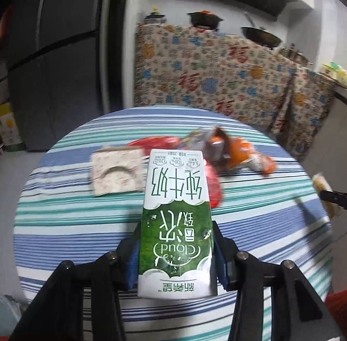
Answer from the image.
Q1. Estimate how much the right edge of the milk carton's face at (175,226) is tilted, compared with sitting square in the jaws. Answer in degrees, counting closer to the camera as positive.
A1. -1

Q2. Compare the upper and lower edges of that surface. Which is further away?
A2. upper

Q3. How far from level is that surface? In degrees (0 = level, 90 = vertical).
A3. 10°

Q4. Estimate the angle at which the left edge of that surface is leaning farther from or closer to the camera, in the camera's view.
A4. closer by 2°

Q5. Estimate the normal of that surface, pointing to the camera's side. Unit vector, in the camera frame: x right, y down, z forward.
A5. [0.02, -0.61, -0.80]

